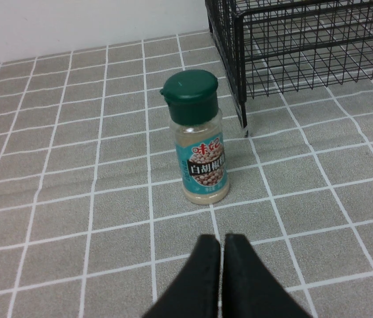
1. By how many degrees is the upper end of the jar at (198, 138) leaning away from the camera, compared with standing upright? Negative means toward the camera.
2
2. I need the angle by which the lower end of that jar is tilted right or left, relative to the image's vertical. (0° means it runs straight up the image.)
right by 10 degrees
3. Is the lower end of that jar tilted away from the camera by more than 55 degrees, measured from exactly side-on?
no
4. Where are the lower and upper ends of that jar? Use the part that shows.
(210, 203) and (186, 70)
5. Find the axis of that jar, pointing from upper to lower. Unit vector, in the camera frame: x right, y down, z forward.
(0.16, 0.76, 0.63)
